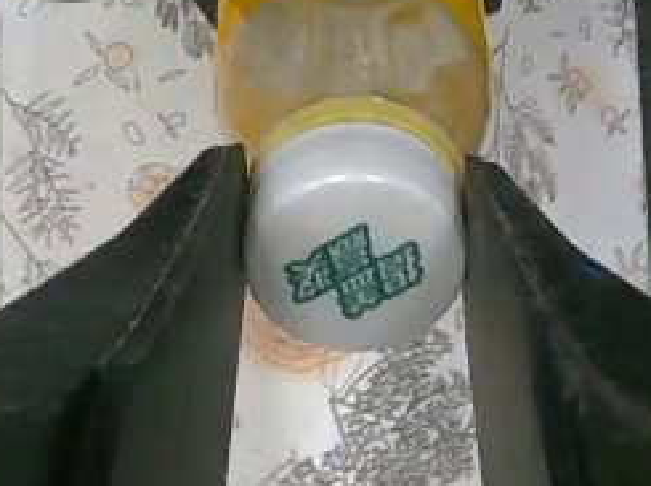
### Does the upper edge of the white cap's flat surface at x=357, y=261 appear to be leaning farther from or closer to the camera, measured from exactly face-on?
Closer

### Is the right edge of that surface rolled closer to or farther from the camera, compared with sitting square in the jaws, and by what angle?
Farther by 5°

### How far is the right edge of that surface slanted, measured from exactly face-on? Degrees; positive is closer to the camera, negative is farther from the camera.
-5

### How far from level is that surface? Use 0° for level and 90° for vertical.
34°

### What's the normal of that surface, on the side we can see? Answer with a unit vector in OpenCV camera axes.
x=0.04, y=0.51, z=-0.86

